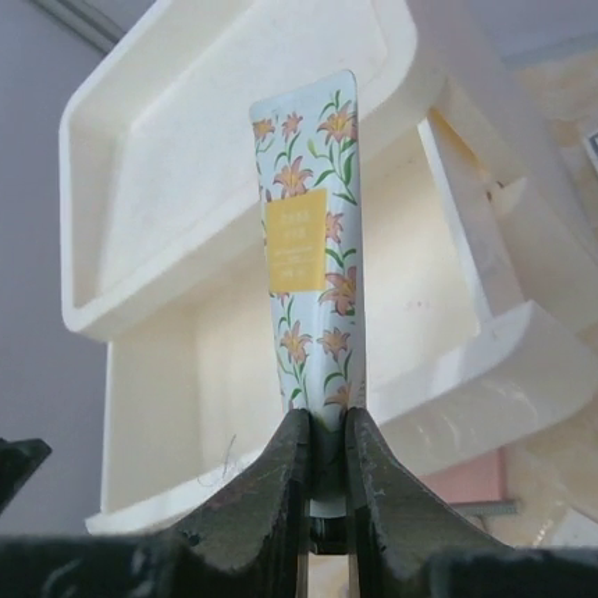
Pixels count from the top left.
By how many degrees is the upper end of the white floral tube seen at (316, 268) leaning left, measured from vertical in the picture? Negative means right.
5

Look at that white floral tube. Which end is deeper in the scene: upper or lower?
The upper end

